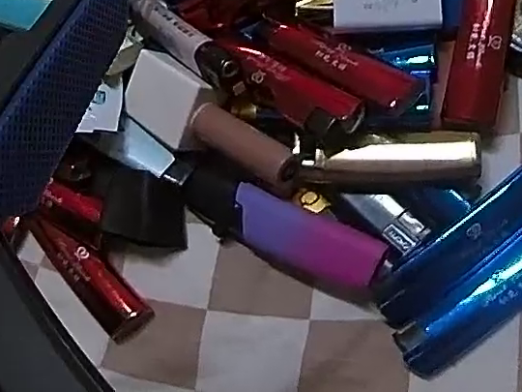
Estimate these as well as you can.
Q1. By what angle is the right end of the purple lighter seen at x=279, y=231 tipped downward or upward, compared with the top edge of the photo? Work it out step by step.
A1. Ends: right x=377, y=274; left x=185, y=179
Result: 26° down

